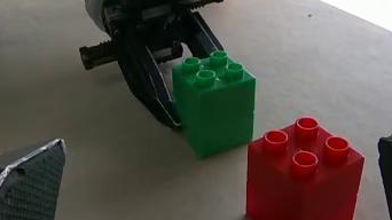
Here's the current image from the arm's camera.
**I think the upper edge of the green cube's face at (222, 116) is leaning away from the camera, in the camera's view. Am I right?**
nope

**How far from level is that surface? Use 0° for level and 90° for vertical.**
88°

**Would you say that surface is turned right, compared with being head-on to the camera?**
yep

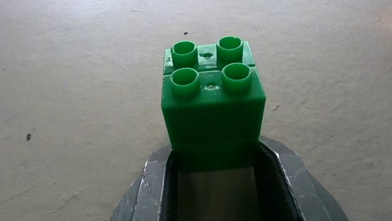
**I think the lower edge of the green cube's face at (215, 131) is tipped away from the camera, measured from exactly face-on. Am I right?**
yep

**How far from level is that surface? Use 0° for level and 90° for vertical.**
83°

